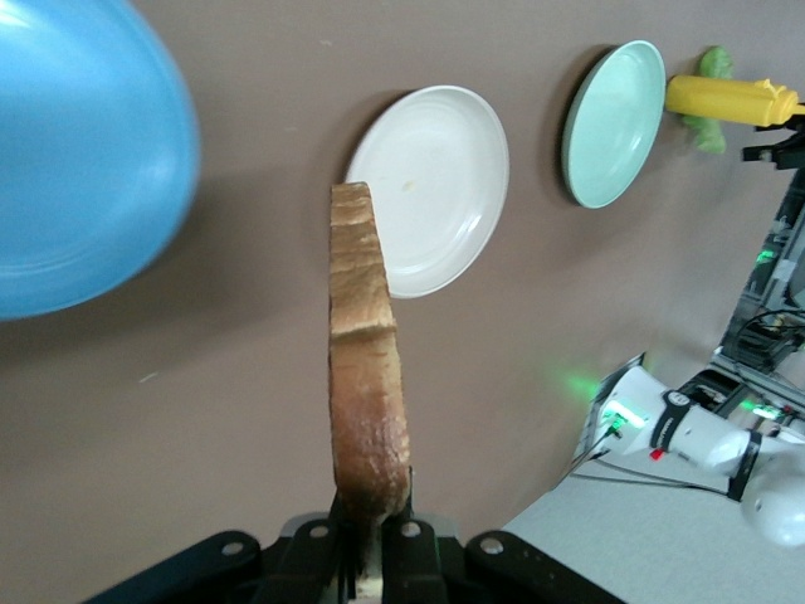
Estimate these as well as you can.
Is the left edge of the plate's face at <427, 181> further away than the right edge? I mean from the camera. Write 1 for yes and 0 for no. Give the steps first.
Normal (right, down, forward): [0.58, 0.40, -0.71]
Result: 0
